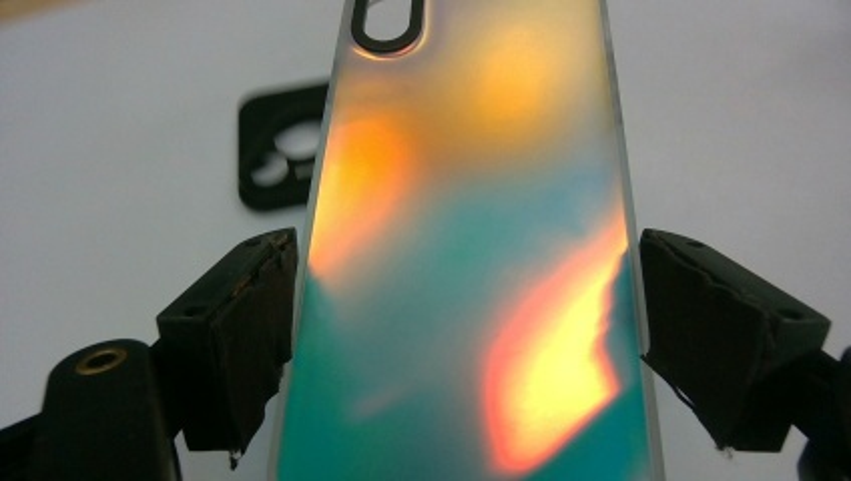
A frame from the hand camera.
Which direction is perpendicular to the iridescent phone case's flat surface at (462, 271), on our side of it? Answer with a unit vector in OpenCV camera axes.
(-0.11, -0.33, -0.94)
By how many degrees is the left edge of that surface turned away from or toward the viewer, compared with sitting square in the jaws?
Away by 6°
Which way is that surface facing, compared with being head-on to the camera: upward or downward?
Up
